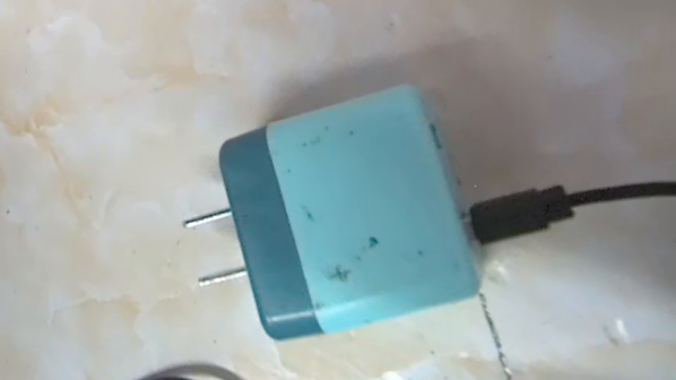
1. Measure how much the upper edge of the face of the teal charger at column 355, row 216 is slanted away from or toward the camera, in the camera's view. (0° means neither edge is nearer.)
Toward the camera by 5°
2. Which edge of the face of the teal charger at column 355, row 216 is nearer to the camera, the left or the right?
The right edge
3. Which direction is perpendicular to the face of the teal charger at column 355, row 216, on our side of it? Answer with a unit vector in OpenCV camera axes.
[-0.21, 0.07, -0.98]
